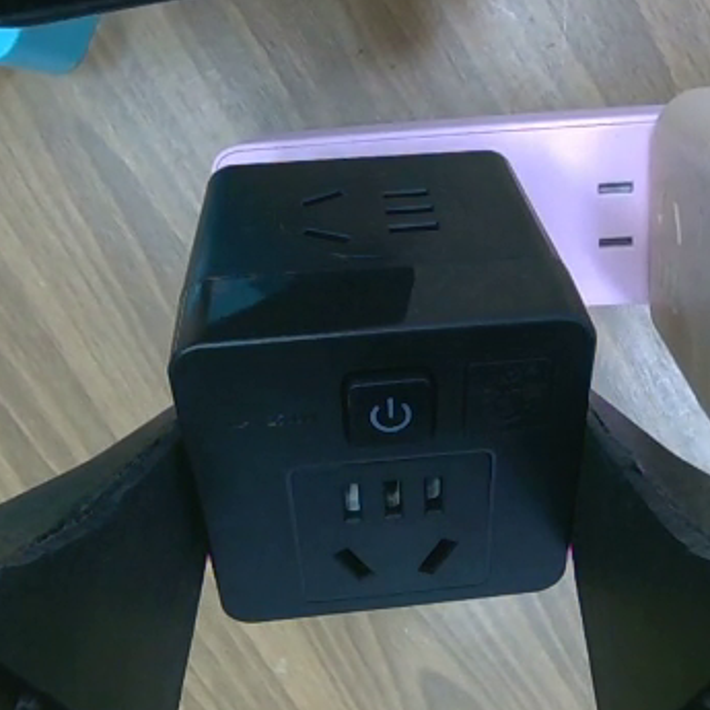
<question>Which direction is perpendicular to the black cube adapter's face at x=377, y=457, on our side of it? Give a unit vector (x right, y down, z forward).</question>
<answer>x=0.03, y=0.58, z=-0.81</answer>
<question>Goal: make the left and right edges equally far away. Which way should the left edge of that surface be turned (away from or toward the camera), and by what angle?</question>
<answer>Turn it 4° away from the camera.</answer>
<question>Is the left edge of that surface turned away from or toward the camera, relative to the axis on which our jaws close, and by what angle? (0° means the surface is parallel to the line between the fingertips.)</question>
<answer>5° toward.</answer>
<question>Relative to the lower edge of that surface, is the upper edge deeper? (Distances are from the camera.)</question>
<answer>No.</answer>
